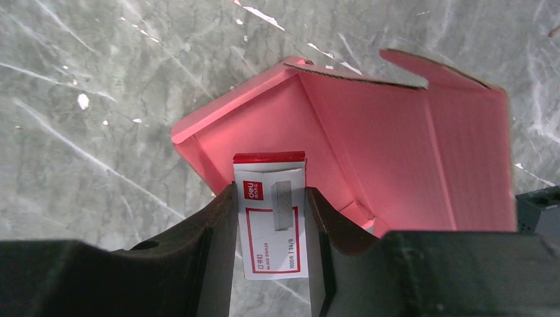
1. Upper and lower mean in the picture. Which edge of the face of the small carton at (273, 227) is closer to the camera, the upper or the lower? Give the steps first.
Normal (right, down, forward): [0.00, 0.34, -0.94]
Result: The upper edge
